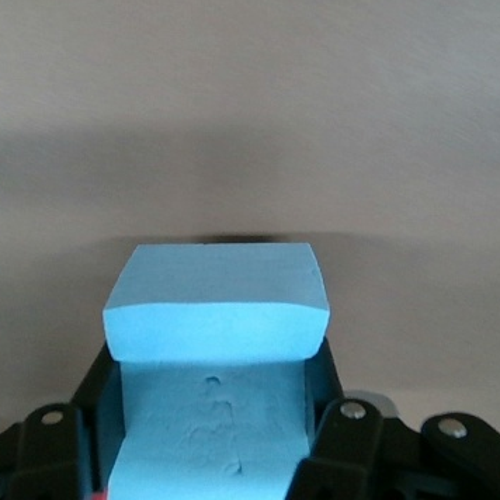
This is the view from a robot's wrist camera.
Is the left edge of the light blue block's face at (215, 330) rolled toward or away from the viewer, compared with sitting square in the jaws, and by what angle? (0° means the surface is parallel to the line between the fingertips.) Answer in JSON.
{"direction": "none", "degrees": 0}
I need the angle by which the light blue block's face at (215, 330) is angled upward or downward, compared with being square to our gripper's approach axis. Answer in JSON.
{"direction": "down", "degrees": 1}
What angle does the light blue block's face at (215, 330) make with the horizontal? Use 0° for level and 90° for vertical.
4°
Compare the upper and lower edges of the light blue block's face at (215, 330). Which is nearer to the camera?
upper
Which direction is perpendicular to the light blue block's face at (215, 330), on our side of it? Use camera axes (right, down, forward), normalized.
[0.00, 0.29, -0.96]
